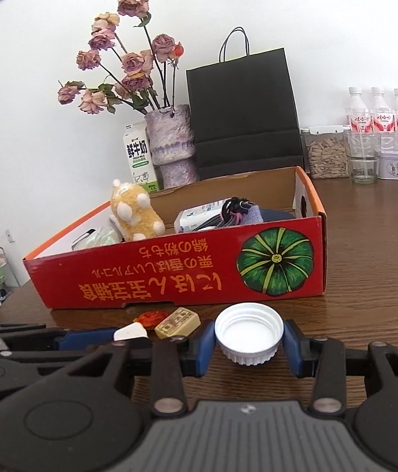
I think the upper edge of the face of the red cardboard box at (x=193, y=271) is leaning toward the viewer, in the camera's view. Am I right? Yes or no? Yes
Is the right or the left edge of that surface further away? The left edge
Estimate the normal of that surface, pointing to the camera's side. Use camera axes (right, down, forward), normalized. [-0.23, 0.45, -0.86]
